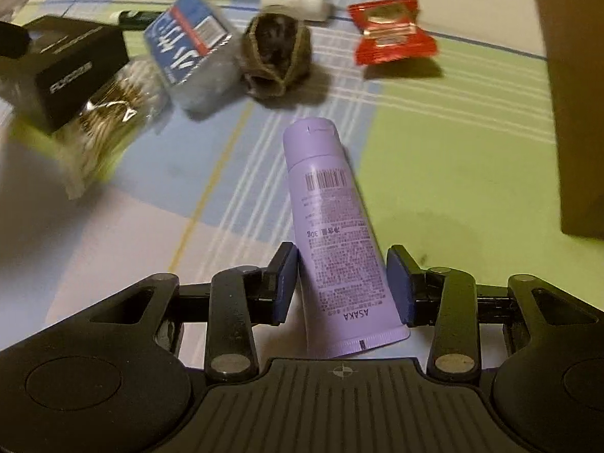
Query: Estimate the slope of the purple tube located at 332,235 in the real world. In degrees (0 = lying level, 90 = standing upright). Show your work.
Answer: Ends: upper 307,118; lower 358,352
Axis, lower to upper (right, down, forward): x=-0.16, y=-0.92, z=0.37
Up: x=-0.14, y=-0.34, z=-0.93
Result: 0°
